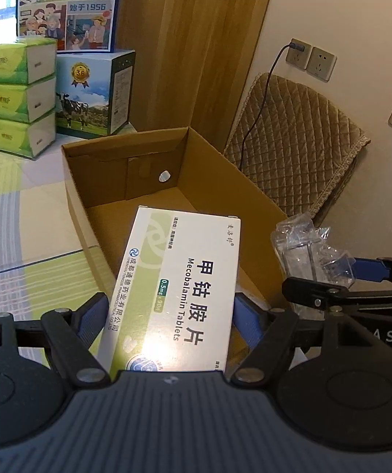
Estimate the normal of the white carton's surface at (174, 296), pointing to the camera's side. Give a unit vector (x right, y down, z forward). (0.04, -0.53, -0.85)
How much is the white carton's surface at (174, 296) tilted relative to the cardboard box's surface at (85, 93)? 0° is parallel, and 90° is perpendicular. 77 degrees
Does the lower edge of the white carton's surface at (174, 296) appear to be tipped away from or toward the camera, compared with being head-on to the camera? toward
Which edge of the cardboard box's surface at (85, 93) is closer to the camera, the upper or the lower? the upper edge
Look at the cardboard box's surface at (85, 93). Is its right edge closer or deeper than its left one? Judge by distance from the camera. closer
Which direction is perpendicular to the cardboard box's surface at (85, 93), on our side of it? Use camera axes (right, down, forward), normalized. (-0.16, 0.69, -0.70)
